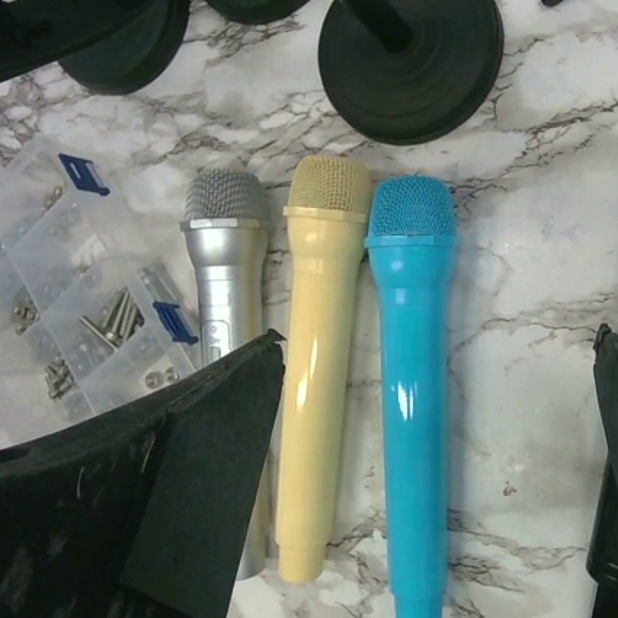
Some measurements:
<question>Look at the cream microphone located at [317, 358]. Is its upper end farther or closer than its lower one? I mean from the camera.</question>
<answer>closer</answer>
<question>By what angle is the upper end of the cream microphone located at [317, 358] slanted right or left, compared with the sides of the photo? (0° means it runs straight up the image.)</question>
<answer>5° right</answer>
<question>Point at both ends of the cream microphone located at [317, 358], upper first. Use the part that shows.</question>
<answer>[336, 157] and [298, 582]</answer>
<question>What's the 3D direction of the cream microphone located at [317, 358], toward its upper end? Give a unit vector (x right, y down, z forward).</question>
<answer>x=0.08, y=-0.99, z=-0.15</answer>
